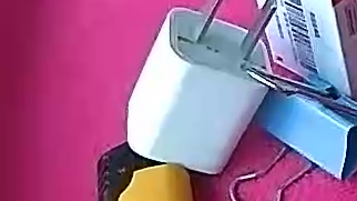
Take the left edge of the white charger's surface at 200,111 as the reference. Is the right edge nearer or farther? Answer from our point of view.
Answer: Farther.
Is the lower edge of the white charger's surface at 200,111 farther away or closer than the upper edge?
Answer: Farther away.
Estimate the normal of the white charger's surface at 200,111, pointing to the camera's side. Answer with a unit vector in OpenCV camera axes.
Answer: (0.10, 0.52, -0.85)
